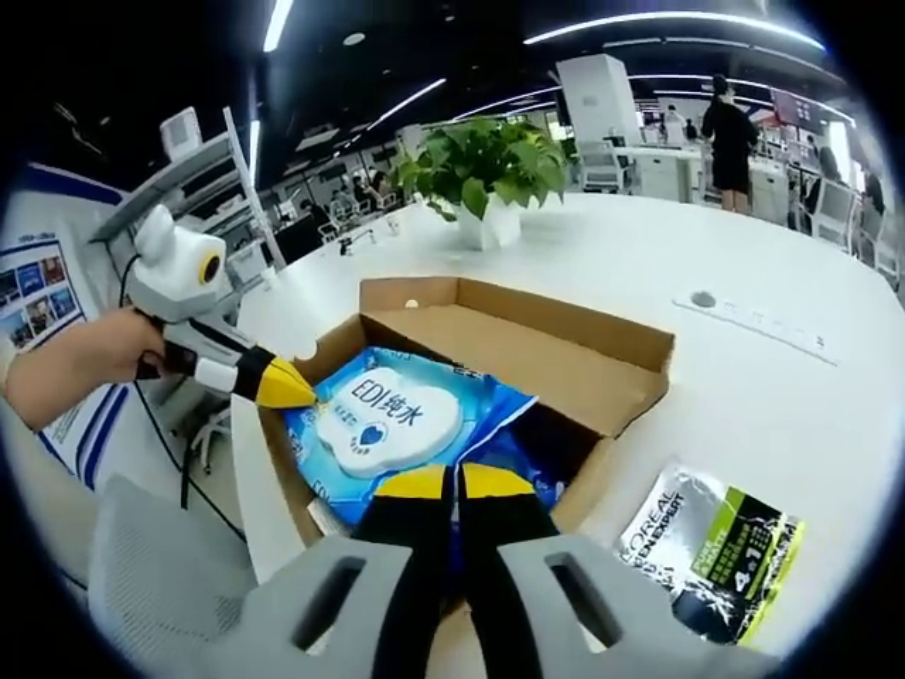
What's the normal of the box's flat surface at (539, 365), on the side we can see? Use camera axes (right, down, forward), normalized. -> x=0.10, y=-0.95, z=-0.30
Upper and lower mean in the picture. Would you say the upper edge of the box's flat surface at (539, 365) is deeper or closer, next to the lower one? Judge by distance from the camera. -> Deeper.
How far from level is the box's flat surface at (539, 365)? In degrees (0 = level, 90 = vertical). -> 28 deg.
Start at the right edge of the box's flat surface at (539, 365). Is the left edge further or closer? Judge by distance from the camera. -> Closer.
